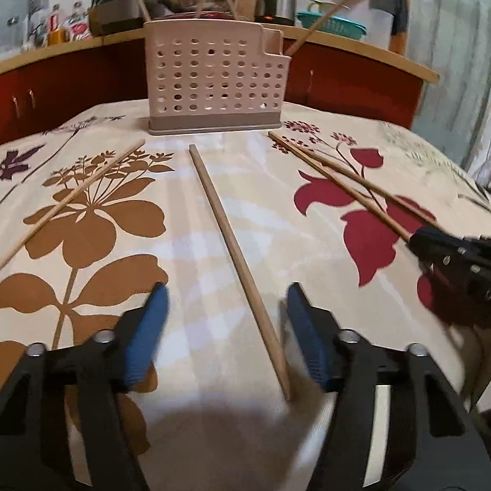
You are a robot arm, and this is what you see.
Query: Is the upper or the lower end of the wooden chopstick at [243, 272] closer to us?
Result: the lower end
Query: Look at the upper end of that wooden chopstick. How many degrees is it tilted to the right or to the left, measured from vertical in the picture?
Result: to the left by 22 deg
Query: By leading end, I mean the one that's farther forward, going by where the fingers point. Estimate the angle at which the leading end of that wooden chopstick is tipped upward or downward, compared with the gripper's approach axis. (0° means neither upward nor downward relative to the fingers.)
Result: upward by 28 deg
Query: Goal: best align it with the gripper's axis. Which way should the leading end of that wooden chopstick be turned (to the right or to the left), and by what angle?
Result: turn it to the right by 18 deg
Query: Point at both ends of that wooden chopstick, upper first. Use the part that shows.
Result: [191, 144] and [294, 398]
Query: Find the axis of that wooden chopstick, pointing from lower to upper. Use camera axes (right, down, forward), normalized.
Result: (-0.32, -0.71, 0.63)
